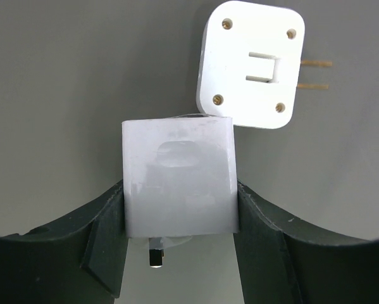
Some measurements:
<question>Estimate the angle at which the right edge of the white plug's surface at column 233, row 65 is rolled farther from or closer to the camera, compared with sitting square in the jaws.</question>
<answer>Farther from the camera by 6 degrees</answer>
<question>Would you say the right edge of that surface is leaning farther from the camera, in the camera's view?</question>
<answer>Yes</answer>
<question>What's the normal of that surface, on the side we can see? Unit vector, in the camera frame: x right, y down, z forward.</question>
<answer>x=0.12, y=0.17, z=-0.98</answer>
